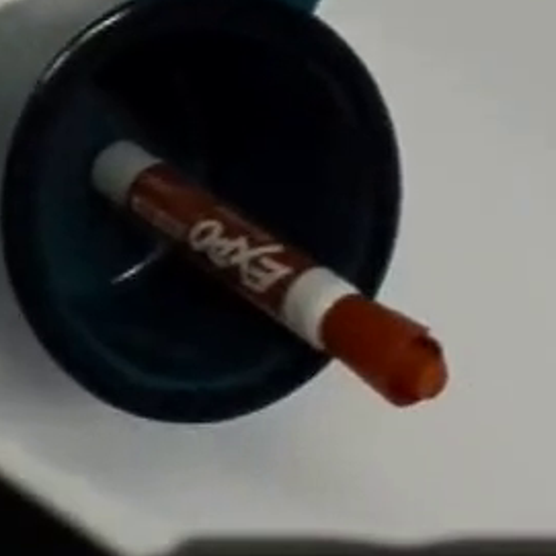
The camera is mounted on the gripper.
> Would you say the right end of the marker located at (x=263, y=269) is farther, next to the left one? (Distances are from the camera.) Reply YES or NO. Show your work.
Ends: right (x=442, y=390); left (x=97, y=156)
Axis, left to right (right, down, forward): (0.64, 0.44, -0.63)
Result: NO
